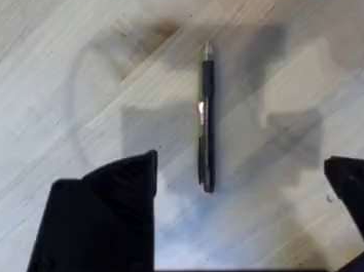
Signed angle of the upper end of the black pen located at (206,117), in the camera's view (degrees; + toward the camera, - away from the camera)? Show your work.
Ends: upper (207,41); lower (206,192)
Axis, lower to upper (right, down, forward): x=0.00, y=-0.99, z=-0.13
Result: 5
